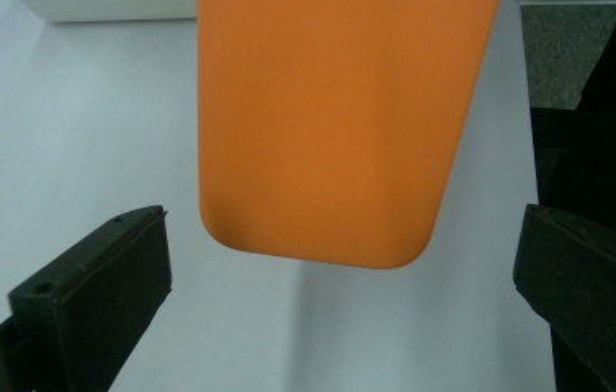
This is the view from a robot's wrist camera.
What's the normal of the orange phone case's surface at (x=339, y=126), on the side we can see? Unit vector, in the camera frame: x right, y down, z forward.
x=-0.07, y=0.35, z=-0.93

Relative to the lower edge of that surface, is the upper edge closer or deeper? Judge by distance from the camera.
Closer

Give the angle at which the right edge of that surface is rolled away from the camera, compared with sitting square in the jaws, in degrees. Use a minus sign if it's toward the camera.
-5

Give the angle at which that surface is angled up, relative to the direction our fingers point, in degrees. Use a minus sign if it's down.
-3

